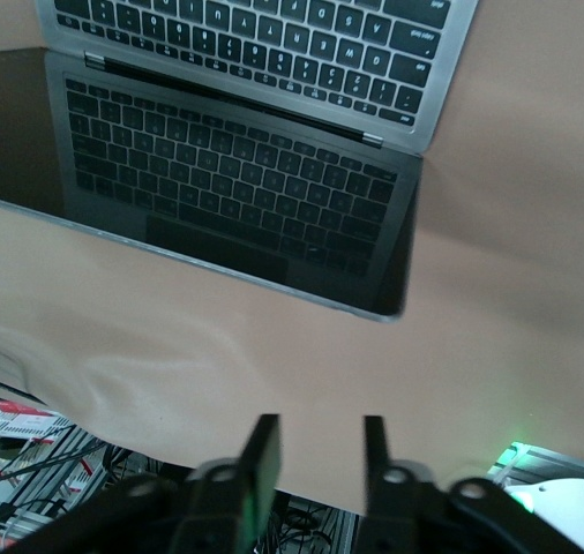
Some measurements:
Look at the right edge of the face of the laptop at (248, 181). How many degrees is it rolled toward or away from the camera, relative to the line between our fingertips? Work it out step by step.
Normal (right, down, forward): (0.13, -0.76, -0.63)
Line between the fingertips: (0.99, -0.01, -0.13)
Result: away from the camera by 13 degrees
